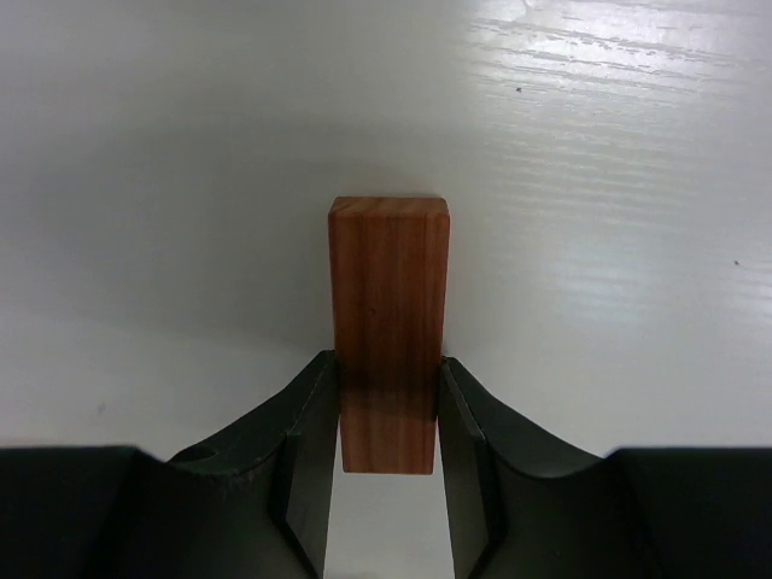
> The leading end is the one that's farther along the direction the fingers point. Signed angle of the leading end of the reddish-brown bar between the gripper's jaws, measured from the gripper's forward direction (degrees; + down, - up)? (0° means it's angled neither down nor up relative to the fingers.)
-69
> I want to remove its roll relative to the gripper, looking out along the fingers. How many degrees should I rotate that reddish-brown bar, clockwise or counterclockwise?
Turn it counterclockwise by 1 degree.
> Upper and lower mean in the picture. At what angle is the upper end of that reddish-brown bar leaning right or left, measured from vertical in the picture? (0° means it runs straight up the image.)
Right by 1 degree.
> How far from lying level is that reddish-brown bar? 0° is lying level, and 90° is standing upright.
2 degrees.
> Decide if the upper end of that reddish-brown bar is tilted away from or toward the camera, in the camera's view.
Toward the camera.
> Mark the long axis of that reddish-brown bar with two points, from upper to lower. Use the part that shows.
<387, 197> and <384, 473>
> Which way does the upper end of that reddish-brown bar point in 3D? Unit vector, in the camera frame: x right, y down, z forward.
[0.01, -0.89, -0.46]
